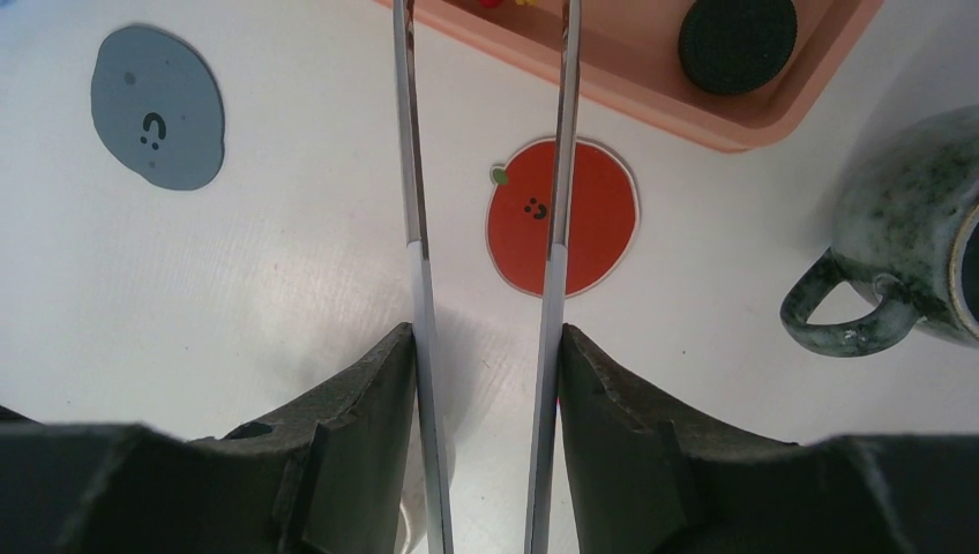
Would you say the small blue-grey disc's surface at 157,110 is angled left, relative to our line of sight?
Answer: Yep.
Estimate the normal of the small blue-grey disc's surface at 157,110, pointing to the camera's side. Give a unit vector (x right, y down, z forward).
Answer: x=-0.15, y=0.30, z=-0.94
